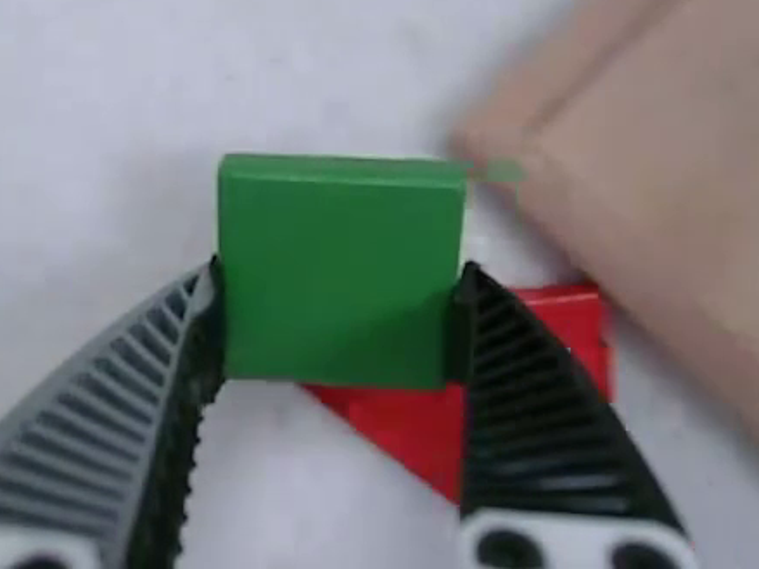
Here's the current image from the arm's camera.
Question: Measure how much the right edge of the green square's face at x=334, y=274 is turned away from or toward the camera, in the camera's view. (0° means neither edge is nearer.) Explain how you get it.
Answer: Normal (right, down, forward): [0.00, 0.46, -0.89]
Result: 4 degrees toward

